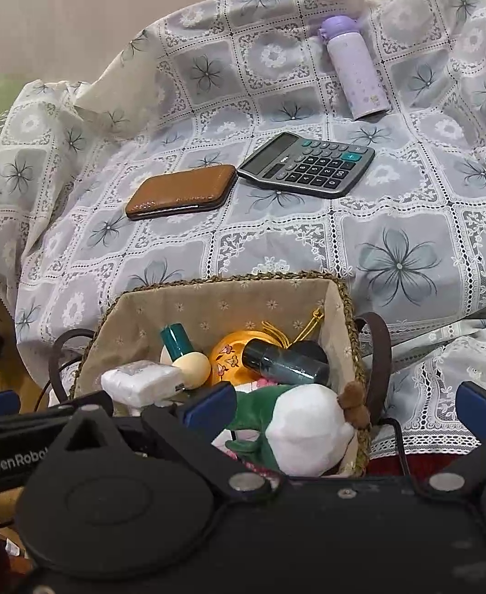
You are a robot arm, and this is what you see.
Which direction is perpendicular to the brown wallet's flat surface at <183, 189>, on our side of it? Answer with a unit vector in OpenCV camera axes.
x=-0.30, y=-0.57, z=-0.76
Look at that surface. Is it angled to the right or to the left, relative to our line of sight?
Left
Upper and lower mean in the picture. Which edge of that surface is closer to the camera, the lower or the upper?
Lower
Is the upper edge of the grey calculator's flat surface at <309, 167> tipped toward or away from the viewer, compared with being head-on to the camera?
Away
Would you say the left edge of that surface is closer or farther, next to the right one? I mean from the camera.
Farther
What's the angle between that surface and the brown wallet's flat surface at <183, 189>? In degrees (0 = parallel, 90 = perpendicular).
3°
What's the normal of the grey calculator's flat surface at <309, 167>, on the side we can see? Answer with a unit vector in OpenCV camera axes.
x=-0.27, y=-0.61, z=-0.75
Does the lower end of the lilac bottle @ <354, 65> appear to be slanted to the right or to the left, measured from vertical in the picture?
Right
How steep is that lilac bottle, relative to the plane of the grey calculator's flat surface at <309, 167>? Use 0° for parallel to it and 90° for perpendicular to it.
56°
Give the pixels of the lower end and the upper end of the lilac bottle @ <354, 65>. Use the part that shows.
<371, 116> and <335, 15>
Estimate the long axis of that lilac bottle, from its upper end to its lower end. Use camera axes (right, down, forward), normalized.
x=0.39, y=0.89, z=0.24
